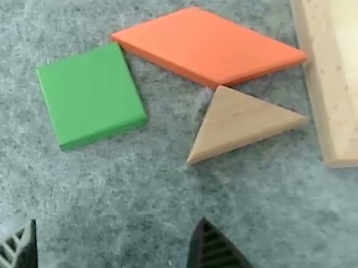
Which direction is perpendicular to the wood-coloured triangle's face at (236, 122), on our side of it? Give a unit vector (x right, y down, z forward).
x=0.16, y=-0.29, z=-0.94
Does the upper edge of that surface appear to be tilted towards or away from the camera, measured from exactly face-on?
Away from the camera
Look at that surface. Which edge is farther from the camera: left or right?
The right edge
